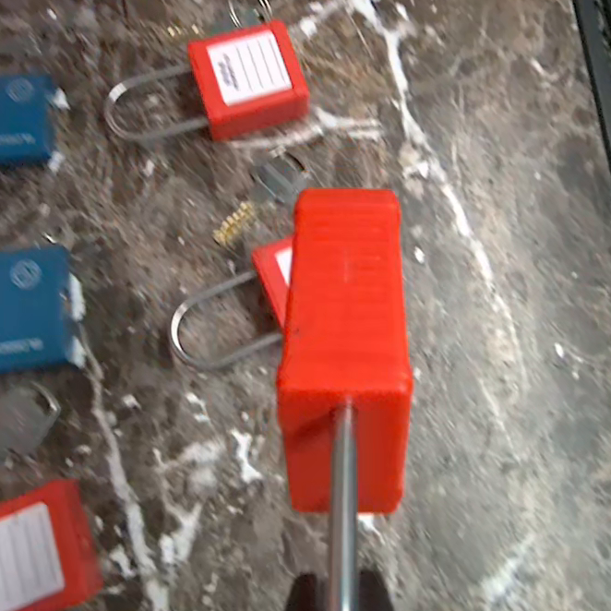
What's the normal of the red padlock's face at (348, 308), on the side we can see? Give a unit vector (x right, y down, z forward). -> [-0.04, -0.69, -0.72]
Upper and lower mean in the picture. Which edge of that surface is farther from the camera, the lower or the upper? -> The upper edge
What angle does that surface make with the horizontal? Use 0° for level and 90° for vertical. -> 31°
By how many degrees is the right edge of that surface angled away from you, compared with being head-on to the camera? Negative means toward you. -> 0
